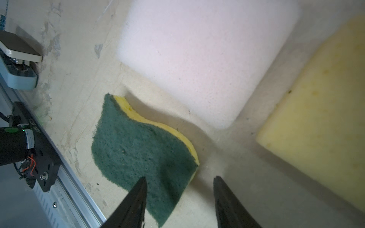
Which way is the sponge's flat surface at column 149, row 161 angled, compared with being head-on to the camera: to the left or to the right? To the left
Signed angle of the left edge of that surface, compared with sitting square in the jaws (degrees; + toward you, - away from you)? -23
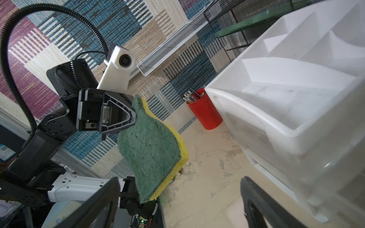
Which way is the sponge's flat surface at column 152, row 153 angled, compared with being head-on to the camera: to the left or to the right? To the left
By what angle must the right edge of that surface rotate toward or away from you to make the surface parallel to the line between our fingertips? Turn it away from me by 36 degrees
